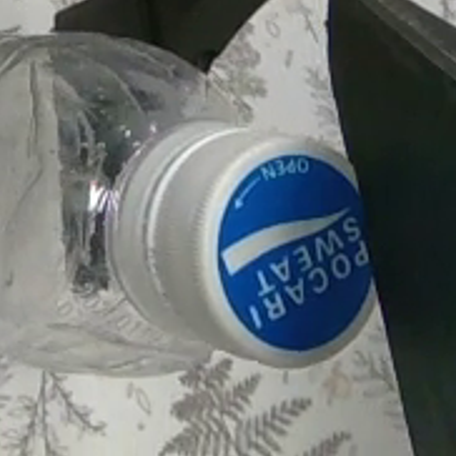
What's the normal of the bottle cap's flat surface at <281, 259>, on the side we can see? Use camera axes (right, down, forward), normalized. (0.46, 0.01, -0.89)
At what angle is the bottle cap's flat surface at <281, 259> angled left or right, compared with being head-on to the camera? 30° right
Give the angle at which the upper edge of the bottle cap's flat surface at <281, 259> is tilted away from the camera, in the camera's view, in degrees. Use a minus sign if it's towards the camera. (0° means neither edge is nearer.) -2
